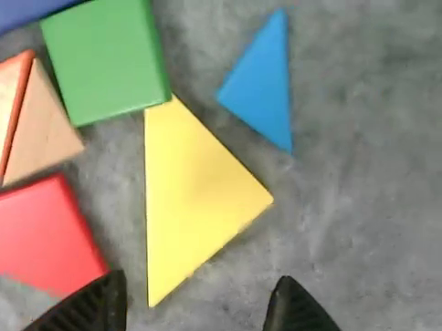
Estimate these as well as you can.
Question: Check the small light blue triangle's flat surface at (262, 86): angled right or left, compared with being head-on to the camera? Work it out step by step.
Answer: Normal (right, down, forward): [0.13, 0.26, -0.96]
Result: Right.

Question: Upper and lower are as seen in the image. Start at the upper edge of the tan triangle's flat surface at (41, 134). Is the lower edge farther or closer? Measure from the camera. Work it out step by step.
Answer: Normal (right, down, forward): [0.19, 0.35, -0.92]
Result: Farther.

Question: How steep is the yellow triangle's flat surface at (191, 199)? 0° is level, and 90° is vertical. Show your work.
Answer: Normal (right, down, forward): [0.11, 0.25, -0.96]
Up: [0.15, 0.28, -0.95]
Result: 3 degrees.

